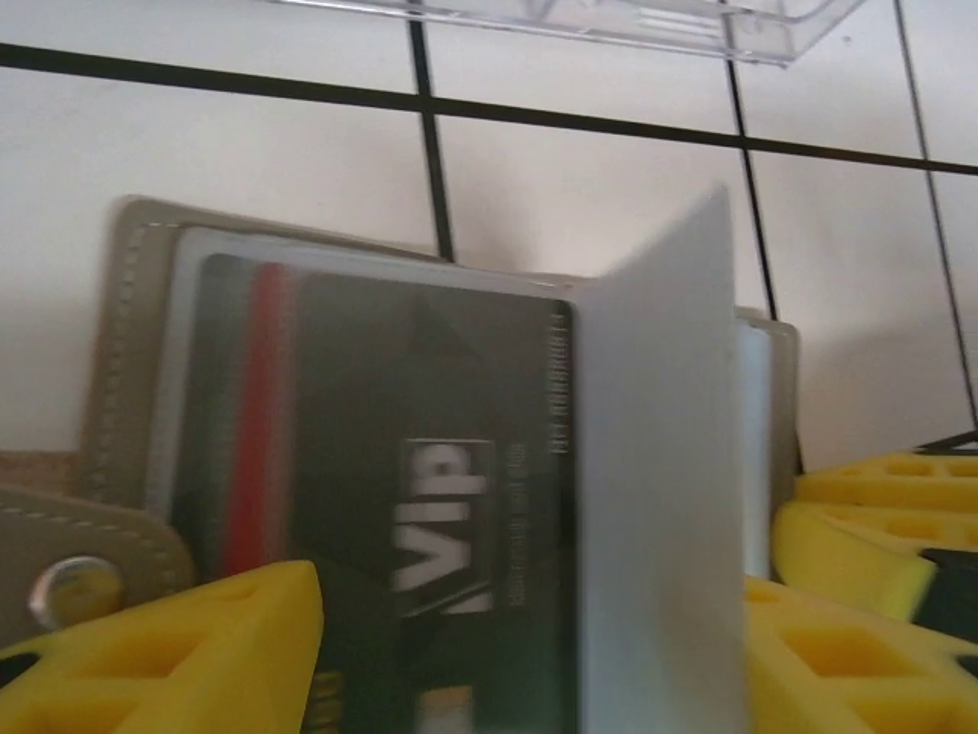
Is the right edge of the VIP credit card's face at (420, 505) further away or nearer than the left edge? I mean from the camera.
further away
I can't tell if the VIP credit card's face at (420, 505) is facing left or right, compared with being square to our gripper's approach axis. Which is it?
right
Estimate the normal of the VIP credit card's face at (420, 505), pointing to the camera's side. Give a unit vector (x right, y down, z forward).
[0.41, -0.13, -0.90]
